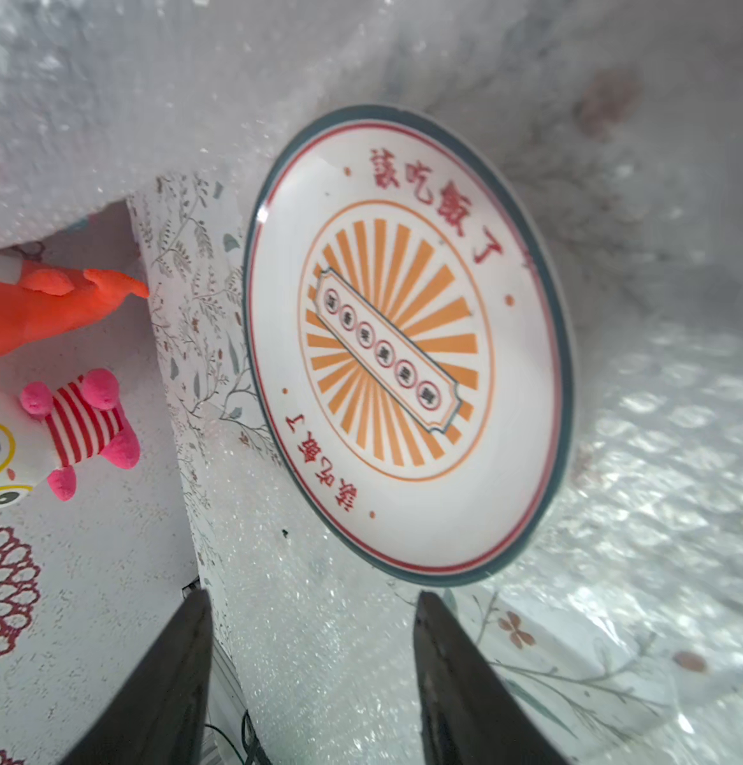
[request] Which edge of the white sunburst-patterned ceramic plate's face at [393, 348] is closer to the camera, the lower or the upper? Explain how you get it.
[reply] Normal (right, down, forward): x=-0.70, y=0.27, z=-0.66
Result: the upper edge
